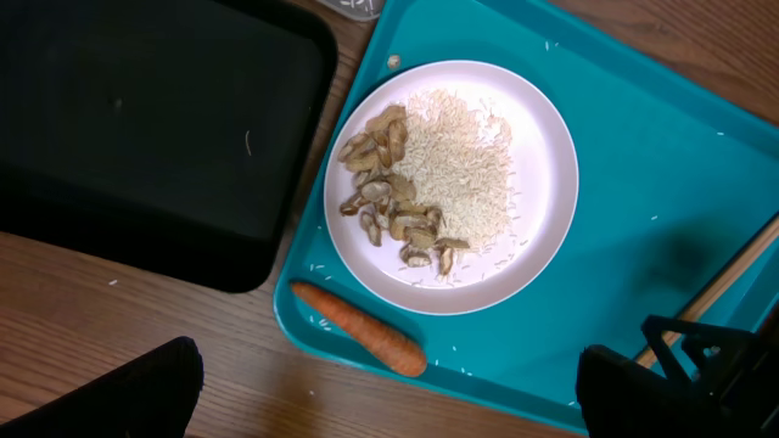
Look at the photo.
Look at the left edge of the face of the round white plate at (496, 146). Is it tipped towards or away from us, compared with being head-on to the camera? towards
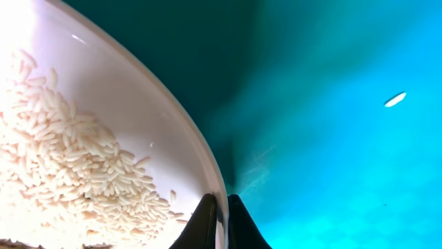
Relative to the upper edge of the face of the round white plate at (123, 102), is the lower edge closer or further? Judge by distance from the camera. further
